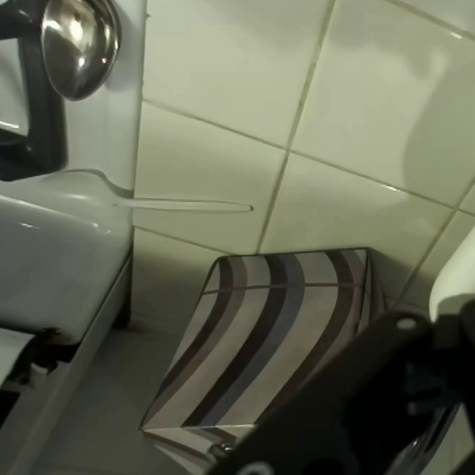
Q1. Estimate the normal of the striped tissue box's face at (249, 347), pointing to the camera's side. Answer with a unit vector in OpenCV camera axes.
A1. (-0.39, -0.67, -0.63)

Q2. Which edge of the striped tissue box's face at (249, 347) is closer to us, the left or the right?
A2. the right edge

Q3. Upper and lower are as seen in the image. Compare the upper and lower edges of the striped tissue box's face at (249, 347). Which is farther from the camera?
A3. the upper edge

